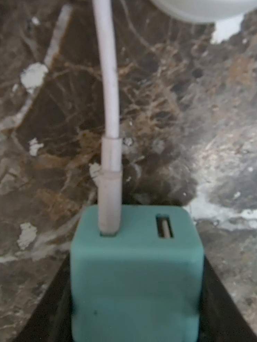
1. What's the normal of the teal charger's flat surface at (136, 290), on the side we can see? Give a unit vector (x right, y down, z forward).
(-0.01, 0.31, -0.95)
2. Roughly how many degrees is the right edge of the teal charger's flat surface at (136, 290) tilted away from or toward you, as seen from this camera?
2° away
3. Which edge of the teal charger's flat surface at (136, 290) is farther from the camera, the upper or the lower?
lower
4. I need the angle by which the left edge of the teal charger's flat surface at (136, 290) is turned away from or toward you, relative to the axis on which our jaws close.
0°
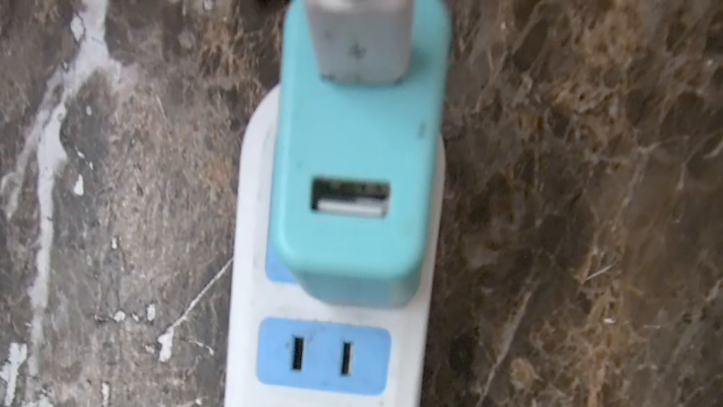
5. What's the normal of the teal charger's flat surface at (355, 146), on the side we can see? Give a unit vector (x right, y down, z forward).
(-0.04, -0.21, -0.98)
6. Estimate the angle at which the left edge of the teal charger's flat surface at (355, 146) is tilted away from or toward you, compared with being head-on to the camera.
3° away
